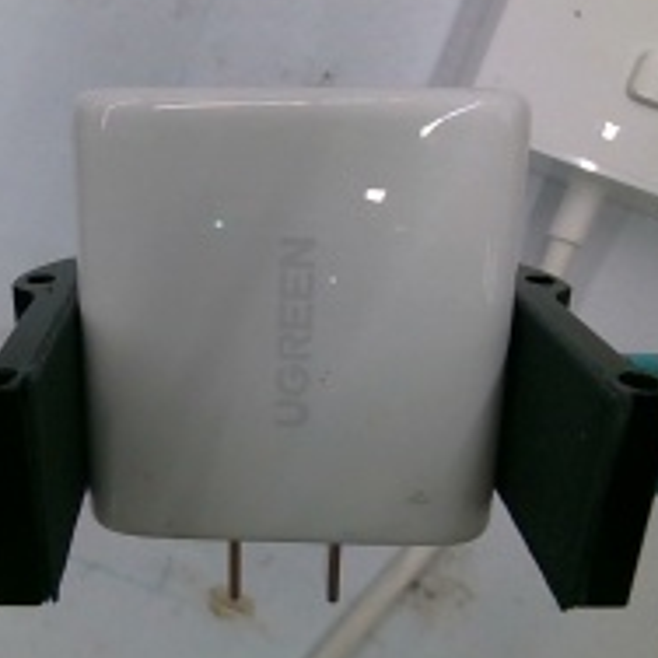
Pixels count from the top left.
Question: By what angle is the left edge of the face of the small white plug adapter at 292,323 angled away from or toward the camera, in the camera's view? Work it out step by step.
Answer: Normal (right, down, forward): [0.07, 0.22, -0.97]
Result: 1 deg toward.

